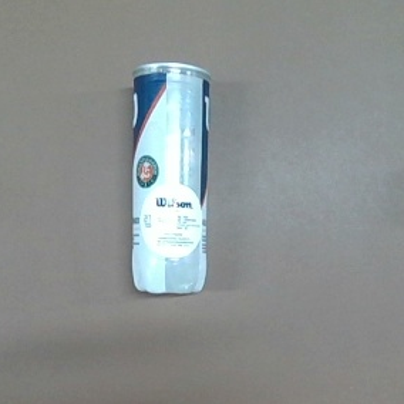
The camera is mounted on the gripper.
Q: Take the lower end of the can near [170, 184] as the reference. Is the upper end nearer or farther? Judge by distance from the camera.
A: farther
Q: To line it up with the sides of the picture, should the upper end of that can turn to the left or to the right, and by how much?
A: 0°
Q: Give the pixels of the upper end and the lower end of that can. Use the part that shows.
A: [170, 62] and [170, 293]
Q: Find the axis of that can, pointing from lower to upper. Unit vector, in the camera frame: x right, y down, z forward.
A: [0.01, -0.99, 0.11]
